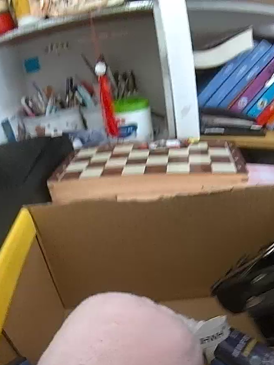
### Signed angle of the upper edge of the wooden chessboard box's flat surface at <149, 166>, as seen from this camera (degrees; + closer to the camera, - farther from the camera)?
-66

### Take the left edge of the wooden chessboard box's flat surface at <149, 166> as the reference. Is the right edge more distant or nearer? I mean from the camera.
Nearer.

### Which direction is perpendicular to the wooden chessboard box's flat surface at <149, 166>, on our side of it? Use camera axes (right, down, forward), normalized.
x=-0.12, y=-0.88, z=-0.45

